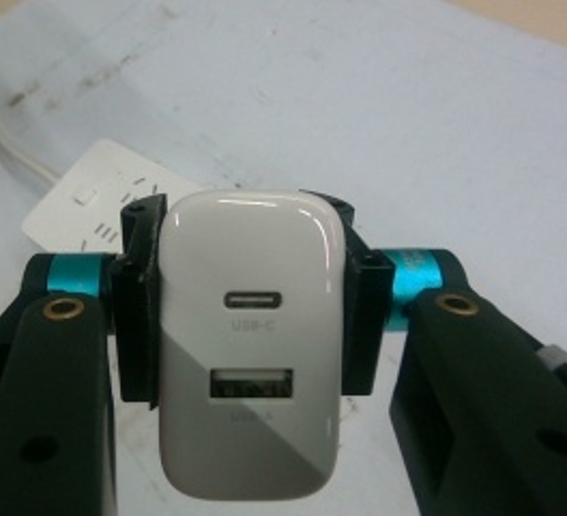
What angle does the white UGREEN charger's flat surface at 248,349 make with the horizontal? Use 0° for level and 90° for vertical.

34 deg

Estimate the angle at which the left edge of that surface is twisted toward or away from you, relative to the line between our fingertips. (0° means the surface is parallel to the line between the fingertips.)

3 deg away

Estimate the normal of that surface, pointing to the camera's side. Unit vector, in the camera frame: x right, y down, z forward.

(0.13, 0.06, -0.99)

